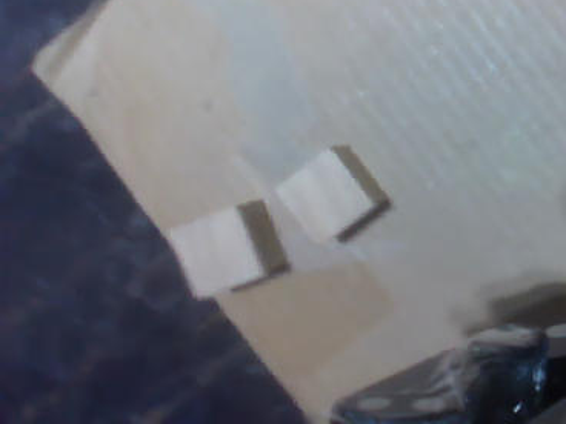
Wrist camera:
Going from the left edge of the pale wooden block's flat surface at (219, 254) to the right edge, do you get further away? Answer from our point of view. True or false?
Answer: False.
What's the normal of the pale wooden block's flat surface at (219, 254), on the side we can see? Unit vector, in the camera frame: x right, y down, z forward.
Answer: x=-0.31, y=0.12, z=-0.94
